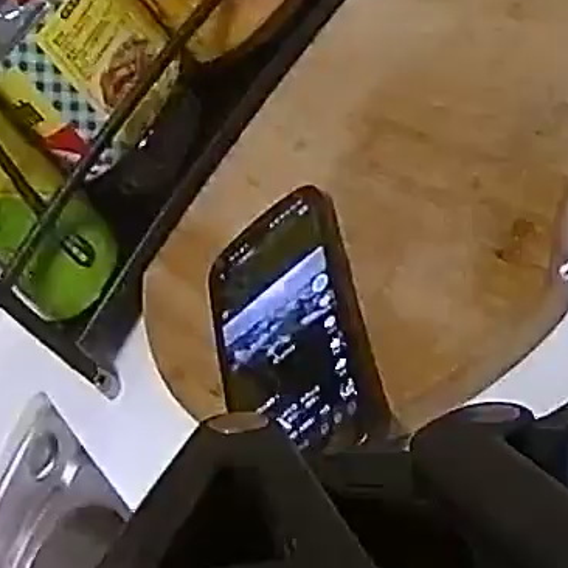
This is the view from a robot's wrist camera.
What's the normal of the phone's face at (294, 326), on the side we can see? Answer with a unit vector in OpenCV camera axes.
[-0.63, -0.55, -0.55]
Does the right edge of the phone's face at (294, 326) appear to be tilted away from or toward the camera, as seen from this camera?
Toward the camera
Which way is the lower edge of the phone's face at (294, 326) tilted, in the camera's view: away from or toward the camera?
Toward the camera
